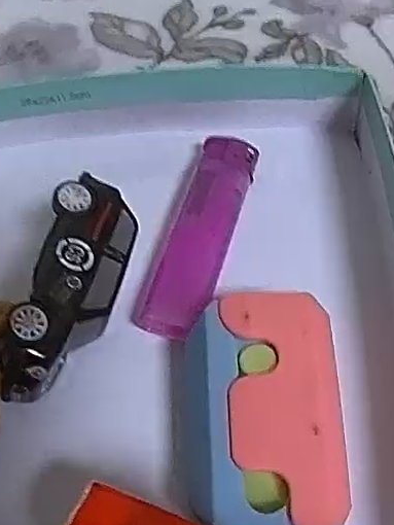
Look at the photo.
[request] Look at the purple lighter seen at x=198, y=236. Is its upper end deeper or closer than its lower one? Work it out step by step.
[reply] Ends: upper x=235, y=137; lower x=161, y=336
Axis, lower to upper (right, down, forward): x=0.29, y=-0.81, z=0.51
Result: Deeper.
